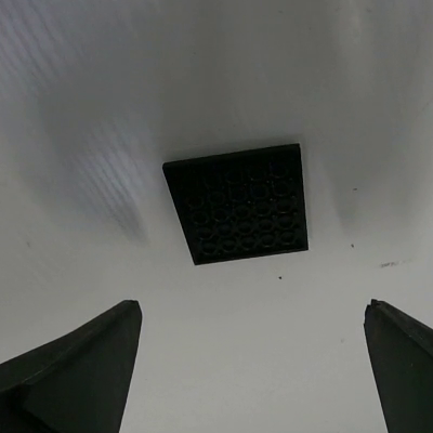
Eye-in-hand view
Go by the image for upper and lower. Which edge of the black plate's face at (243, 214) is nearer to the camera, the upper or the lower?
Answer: Upper
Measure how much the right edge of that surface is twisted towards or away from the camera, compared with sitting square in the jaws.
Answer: 2 degrees away
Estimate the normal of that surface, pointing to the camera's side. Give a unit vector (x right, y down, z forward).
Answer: (-0.02, 0.63, -0.78)
